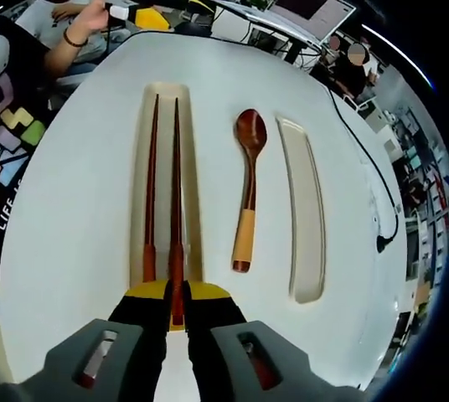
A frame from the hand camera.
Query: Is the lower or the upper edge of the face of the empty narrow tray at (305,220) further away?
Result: Upper.
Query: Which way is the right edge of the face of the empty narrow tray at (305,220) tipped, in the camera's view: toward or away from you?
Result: Away.
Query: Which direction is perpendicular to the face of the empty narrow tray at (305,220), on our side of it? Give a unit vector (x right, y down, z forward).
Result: [0.34, -0.33, -0.88]
